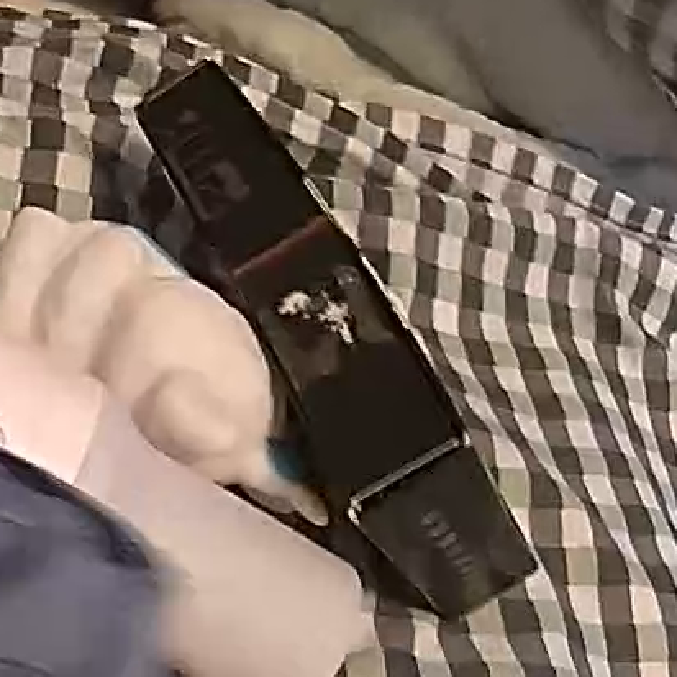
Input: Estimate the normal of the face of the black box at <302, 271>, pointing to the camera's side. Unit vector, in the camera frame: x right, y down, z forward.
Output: x=-0.22, y=-0.53, z=-0.82
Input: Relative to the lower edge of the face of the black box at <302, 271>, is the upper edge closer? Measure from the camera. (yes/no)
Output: no
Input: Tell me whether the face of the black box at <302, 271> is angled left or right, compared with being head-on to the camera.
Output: left
